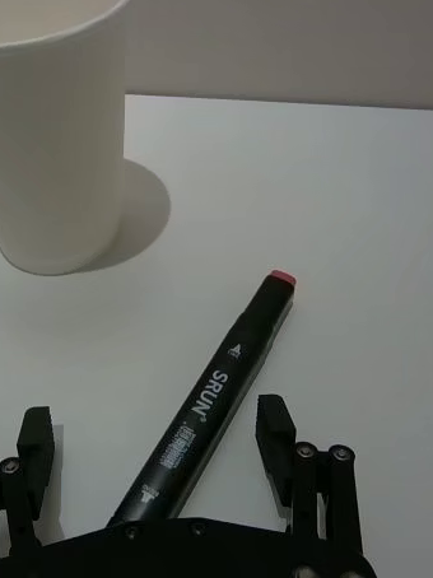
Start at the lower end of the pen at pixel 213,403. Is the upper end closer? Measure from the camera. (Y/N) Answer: N
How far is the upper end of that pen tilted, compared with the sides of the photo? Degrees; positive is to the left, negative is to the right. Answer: -31
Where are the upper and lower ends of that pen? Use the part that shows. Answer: 289,274 and 129,541
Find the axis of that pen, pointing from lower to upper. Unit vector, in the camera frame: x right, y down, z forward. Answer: x=0.45, y=-0.63, z=0.63
